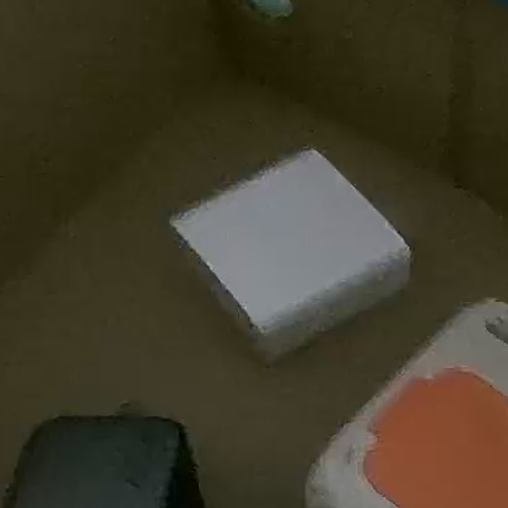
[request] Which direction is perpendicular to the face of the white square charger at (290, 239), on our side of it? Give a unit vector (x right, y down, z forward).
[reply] [-0.10, -0.53, -0.84]
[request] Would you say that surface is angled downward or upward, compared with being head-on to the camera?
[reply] Up.
